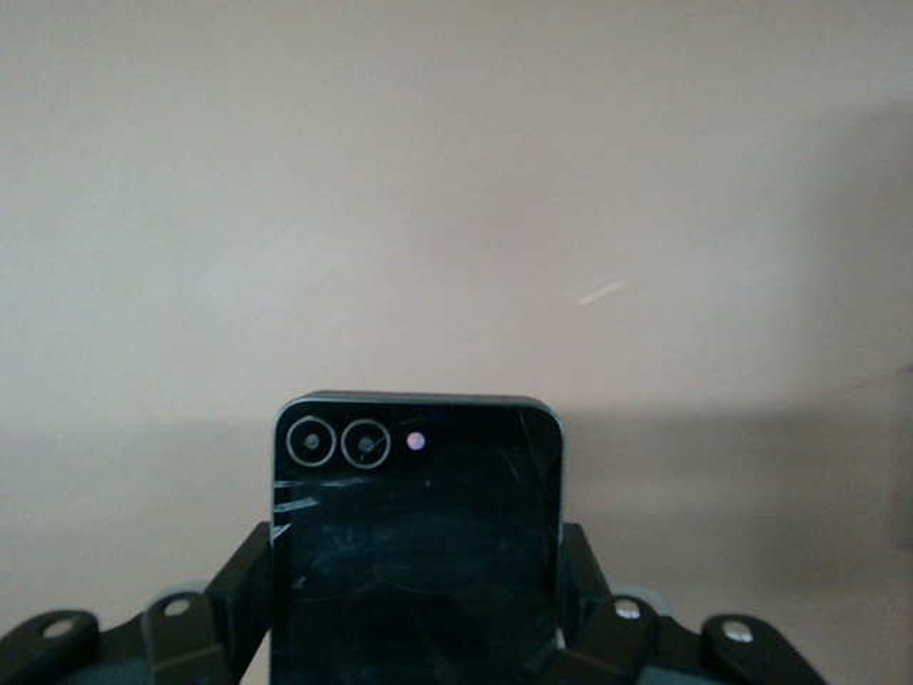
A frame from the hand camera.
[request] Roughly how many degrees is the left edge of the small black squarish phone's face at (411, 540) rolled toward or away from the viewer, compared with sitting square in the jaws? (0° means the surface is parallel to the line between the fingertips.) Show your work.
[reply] Normal (right, down, forward): [0.08, -0.05, -1.00]
Line between the fingertips: [1.00, -0.01, 0.00]
Result: 5 degrees toward
